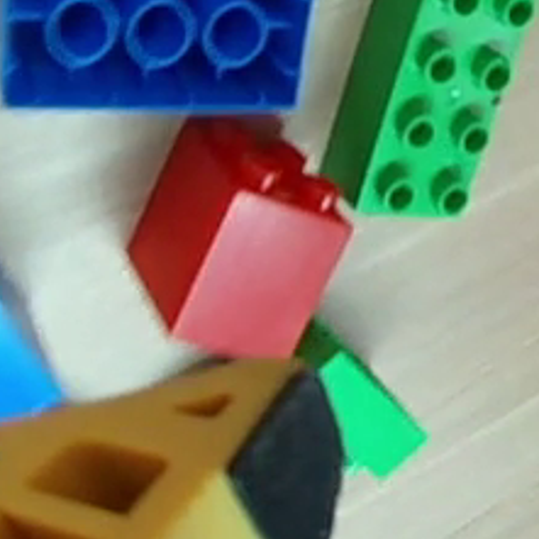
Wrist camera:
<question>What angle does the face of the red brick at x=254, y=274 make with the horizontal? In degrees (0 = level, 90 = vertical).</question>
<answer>1 degree</answer>
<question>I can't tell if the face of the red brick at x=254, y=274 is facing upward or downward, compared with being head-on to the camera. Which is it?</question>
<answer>Down</answer>
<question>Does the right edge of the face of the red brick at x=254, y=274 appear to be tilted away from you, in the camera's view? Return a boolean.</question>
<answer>True</answer>
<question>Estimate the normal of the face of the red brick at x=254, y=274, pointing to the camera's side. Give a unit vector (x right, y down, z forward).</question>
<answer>[0.38, 0.53, -0.76]</answer>
